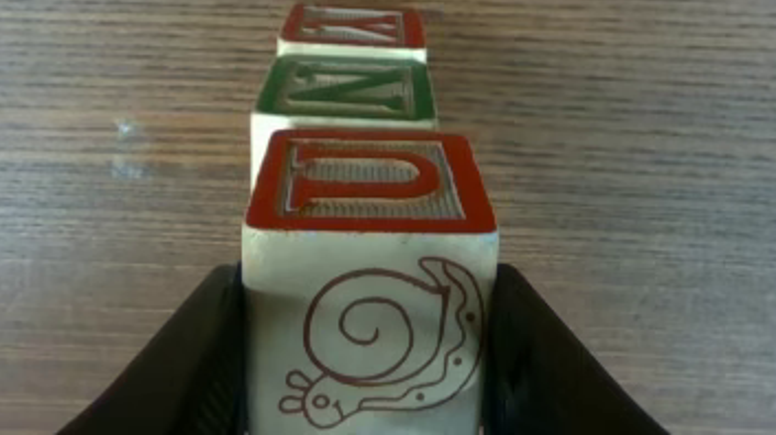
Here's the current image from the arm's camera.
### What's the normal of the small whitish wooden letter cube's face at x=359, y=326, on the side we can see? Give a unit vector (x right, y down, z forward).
[0.05, 0.46, -0.88]

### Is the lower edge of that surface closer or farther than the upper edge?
farther

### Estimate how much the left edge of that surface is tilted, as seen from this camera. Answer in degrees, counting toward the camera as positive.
1

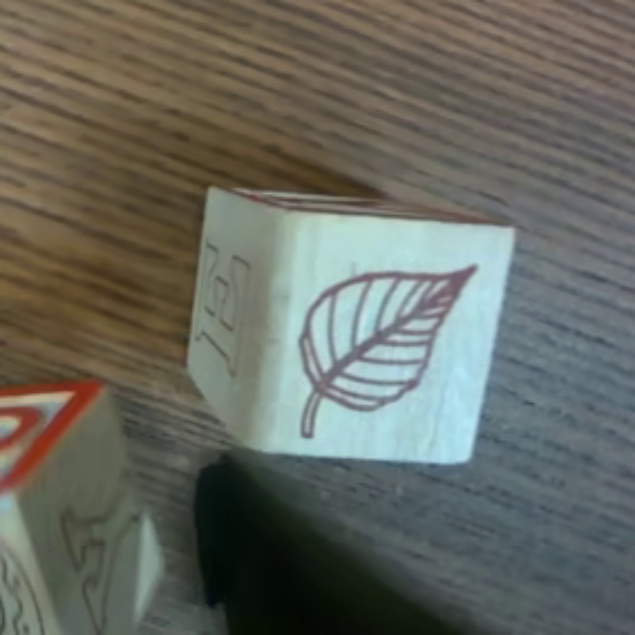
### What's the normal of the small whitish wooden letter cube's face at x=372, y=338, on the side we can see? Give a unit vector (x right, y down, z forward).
[0.36, 0.22, -0.91]

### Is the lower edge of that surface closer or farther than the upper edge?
farther

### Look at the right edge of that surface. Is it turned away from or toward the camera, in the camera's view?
away

